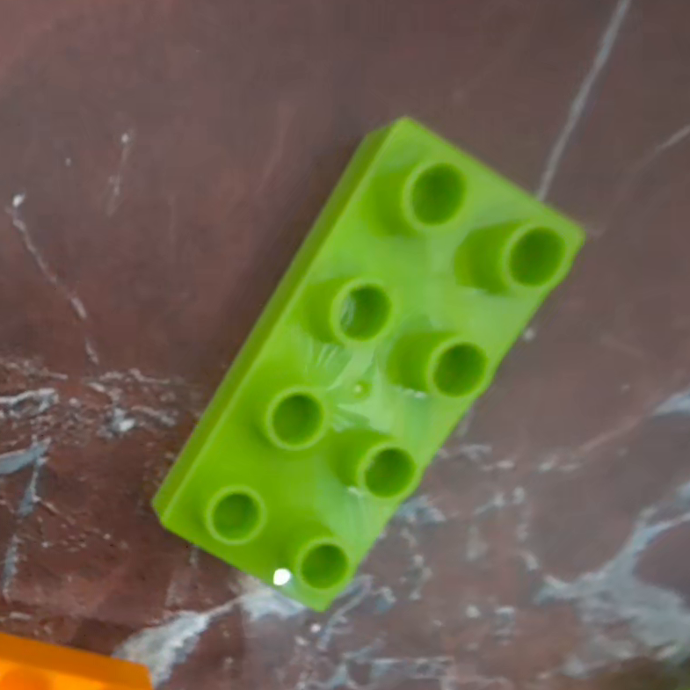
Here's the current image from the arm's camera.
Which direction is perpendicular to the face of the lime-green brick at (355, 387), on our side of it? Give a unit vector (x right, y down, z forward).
x=0.42, y=0.08, z=-0.91
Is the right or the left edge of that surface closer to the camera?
Left
